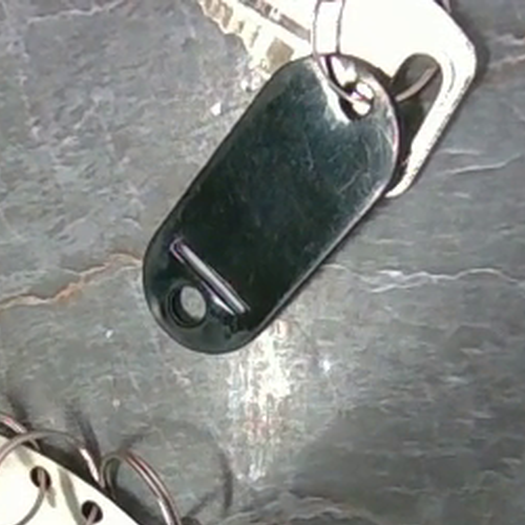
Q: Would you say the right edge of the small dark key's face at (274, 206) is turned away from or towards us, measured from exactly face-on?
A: Towards us
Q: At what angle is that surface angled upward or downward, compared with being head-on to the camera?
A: 5 deg downward
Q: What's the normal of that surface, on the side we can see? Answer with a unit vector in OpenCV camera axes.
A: [-0.41, 0.13, -0.90]
